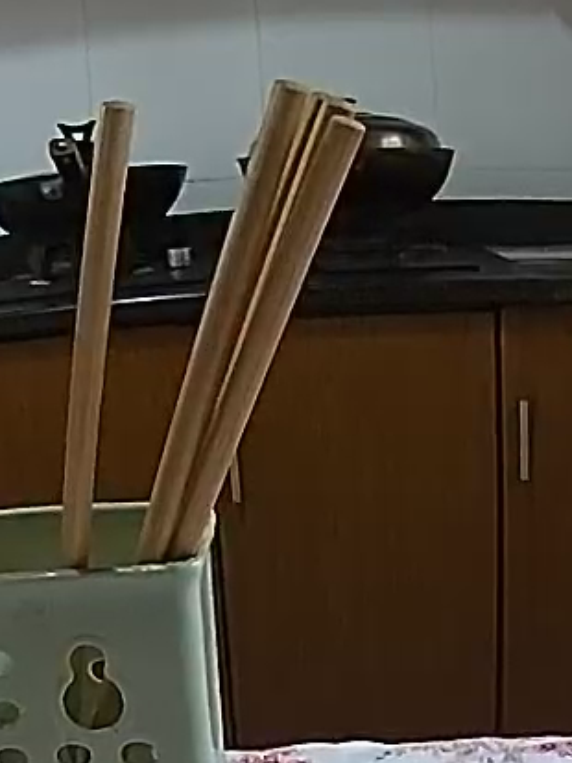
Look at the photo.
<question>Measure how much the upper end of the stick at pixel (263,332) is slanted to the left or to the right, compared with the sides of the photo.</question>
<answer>21 degrees to the right</answer>
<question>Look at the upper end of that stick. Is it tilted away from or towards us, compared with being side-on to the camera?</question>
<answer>Towards us</answer>
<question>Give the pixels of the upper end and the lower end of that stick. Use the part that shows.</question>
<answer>(348,114) and (181,554)</answer>
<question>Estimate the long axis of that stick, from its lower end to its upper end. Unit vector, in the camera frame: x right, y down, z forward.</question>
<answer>(0.33, -0.85, -0.41)</answer>
